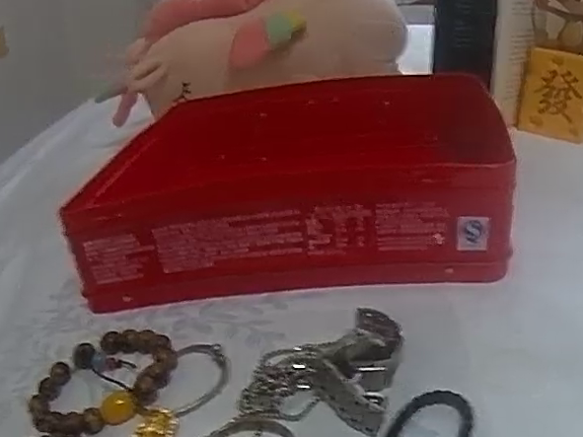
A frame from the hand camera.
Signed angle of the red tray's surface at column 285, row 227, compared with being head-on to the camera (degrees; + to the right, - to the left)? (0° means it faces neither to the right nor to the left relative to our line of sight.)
-10
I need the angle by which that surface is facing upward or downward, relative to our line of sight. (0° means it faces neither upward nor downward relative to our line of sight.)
25 deg down.
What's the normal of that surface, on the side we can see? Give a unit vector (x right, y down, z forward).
x=-0.15, y=0.41, z=-0.90
